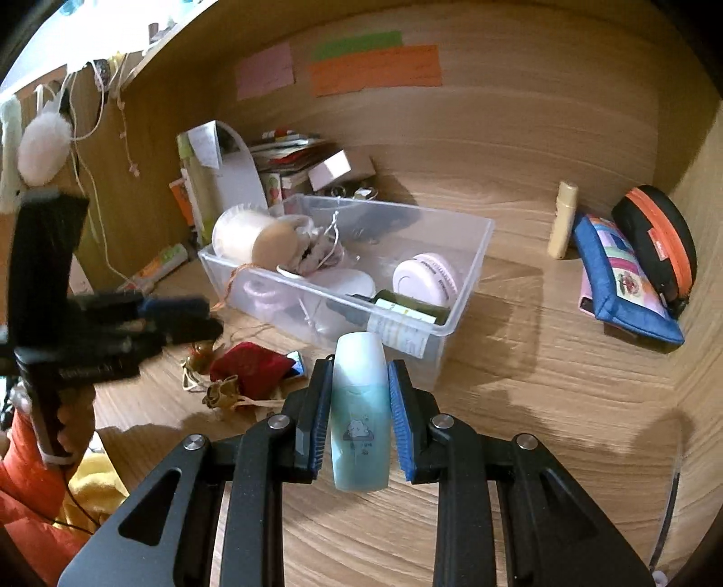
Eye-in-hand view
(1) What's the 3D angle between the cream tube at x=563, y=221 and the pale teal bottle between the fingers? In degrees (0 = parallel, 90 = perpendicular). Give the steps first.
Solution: Ends: upper x=570, y=183; lower x=554, y=259
Axis, lower to upper (right, down, forward): x=-0.14, y=-0.76, z=-0.63
Other ends: upper x=362, y=332; lower x=360, y=492
Other axis, lower to upper: x=0.00, y=-0.85, z=0.52
Result: 72°
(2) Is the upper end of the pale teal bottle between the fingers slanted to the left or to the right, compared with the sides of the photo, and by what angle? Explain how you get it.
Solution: Ends: upper x=362, y=332; lower x=360, y=492
Result: Right by 1°
